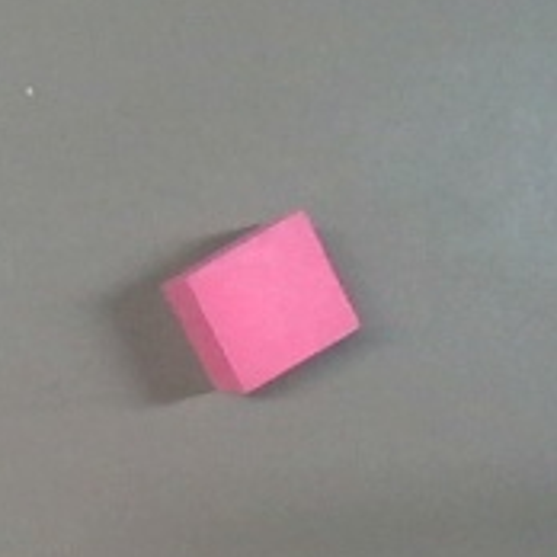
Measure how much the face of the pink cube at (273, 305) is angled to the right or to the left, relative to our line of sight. 14 deg to the right
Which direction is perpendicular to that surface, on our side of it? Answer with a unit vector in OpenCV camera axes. x=0.24, y=-0.06, z=-0.97
